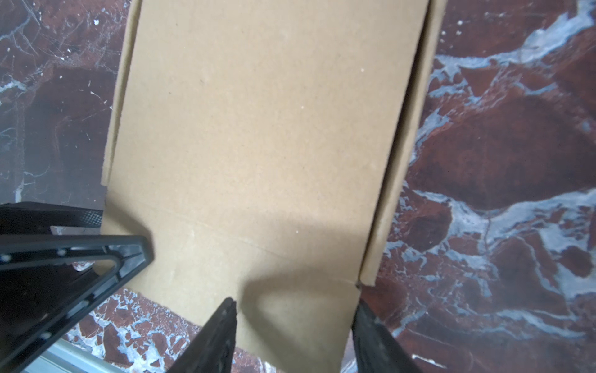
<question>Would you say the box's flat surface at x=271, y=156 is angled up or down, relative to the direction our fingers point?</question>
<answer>up</answer>
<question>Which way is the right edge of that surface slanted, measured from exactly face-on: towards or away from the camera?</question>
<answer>towards</answer>
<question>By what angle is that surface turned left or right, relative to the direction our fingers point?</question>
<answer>16 degrees left</answer>
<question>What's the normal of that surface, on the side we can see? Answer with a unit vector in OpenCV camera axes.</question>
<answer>(-0.20, -0.02, -0.98)</answer>
